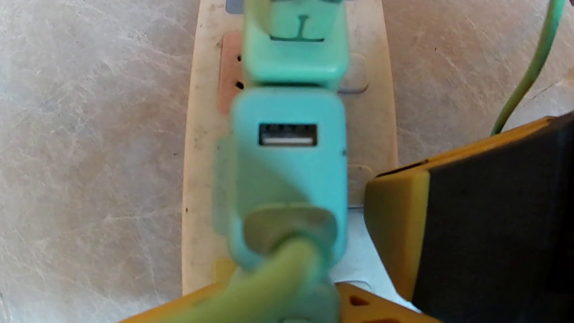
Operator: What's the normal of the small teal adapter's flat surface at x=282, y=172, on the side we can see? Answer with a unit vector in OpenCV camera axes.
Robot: (0.04, -0.13, -0.99)
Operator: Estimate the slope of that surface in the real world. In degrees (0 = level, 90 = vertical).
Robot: 1°
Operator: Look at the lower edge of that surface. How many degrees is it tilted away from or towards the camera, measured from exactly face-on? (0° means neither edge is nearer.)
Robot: 6° towards the camera
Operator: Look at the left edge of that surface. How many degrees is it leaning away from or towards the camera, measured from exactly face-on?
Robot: 1° towards the camera
